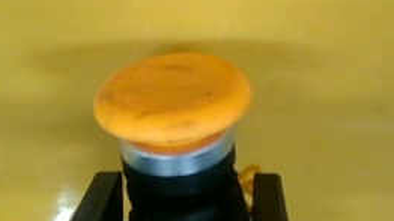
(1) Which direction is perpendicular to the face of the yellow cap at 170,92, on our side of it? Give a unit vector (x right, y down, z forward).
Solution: [-0.06, -0.78, -0.63]
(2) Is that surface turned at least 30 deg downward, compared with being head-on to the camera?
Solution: No.
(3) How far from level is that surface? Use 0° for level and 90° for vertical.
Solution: 83 deg.
